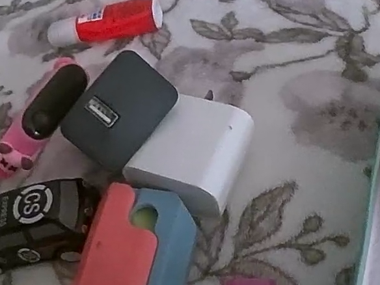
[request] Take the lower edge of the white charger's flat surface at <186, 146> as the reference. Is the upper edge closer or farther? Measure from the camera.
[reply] farther
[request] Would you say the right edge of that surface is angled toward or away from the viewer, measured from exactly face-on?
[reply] toward the viewer
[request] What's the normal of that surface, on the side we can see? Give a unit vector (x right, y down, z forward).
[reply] [-0.14, -0.57, -0.81]
